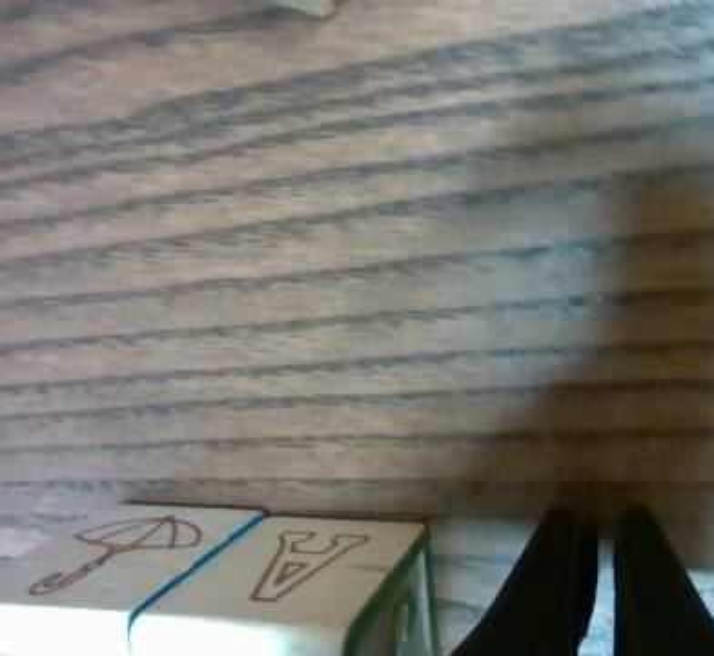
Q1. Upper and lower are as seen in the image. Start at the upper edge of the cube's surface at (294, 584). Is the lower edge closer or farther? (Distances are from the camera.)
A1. closer

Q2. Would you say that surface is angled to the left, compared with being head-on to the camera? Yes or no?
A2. yes

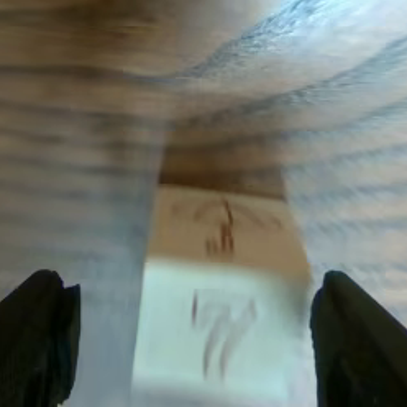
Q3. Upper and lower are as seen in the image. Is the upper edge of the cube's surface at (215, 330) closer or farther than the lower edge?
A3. closer

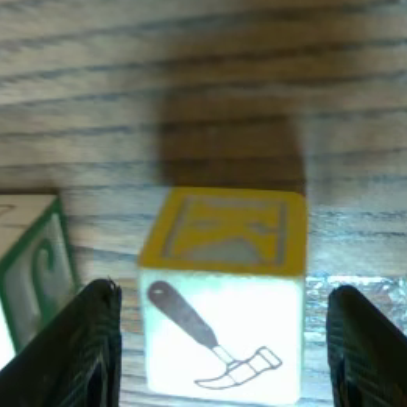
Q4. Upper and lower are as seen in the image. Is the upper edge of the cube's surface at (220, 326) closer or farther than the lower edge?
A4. closer

